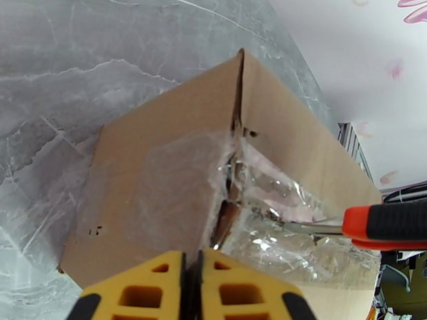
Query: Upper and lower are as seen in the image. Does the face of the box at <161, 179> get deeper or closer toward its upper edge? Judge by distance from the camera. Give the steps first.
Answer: Normal (right, down, forward): (-0.72, -0.36, -0.60)
Result: deeper
